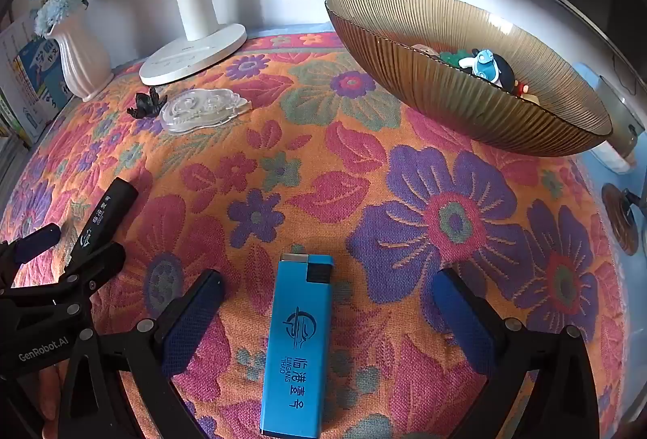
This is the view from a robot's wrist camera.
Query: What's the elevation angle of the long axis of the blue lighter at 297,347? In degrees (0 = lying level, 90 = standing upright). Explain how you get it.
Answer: Ends: upper 305,252; lower 290,438
Axis, lower to upper (right, down, forward): [0.06, -0.87, 0.48]
Up: [-0.03, -0.47, -0.88]
Result: 1°.
